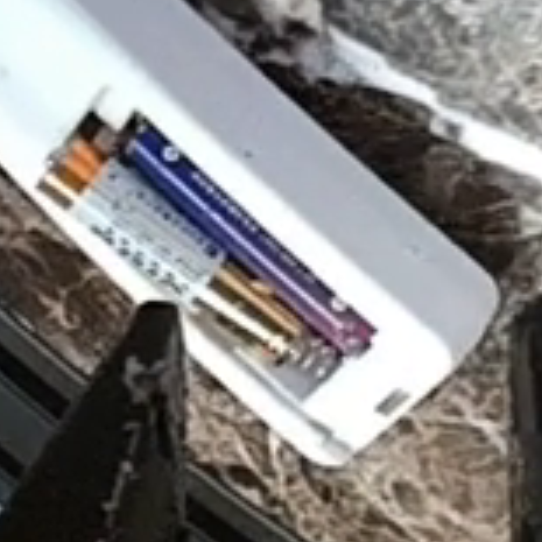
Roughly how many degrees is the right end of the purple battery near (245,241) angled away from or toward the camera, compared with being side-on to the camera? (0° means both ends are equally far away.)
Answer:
0 degrees.
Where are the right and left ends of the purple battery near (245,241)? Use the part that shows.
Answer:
(366,347) and (127,131)
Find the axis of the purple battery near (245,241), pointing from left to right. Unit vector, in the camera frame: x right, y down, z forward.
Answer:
(0.74, 0.67, 0.04)
